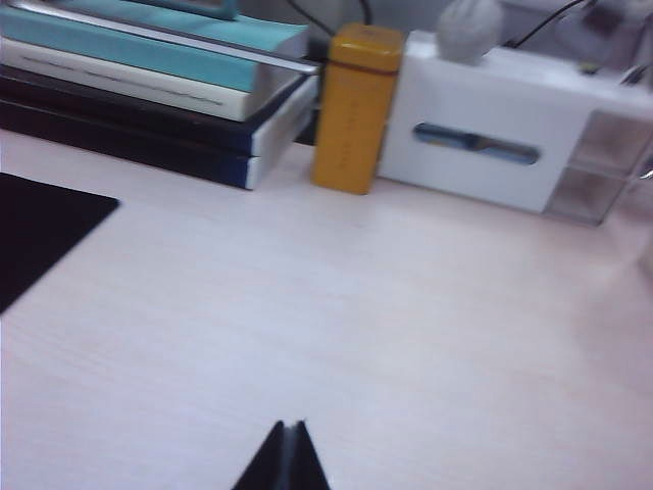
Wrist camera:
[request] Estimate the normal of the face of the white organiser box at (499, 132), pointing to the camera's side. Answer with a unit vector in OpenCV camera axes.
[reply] [-0.21, 0.56, -0.80]
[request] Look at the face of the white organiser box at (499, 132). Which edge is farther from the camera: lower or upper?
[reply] The lower edge
